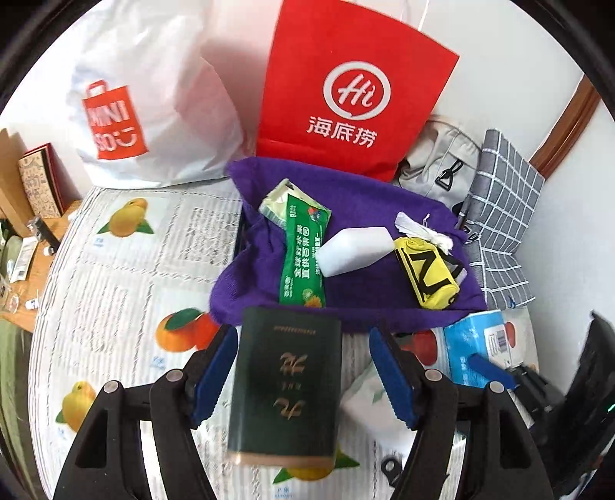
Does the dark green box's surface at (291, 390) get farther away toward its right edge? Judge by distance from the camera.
yes

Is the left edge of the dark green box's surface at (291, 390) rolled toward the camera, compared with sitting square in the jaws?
yes

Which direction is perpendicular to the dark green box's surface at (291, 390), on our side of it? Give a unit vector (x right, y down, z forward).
x=0.24, y=-0.53, z=-0.81

